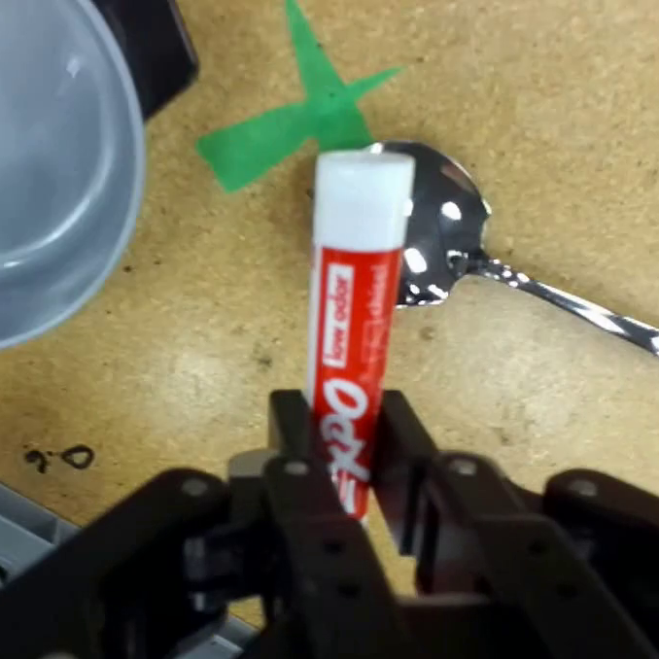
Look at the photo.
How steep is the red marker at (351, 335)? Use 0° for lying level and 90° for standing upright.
2°.
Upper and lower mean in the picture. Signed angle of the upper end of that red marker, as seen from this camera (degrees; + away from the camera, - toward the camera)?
-27
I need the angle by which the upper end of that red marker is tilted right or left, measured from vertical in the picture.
Right by 4°.
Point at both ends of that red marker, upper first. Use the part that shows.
(364, 152) and (338, 514)
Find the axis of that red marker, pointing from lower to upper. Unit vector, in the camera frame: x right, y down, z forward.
[0.05, -0.91, -0.42]
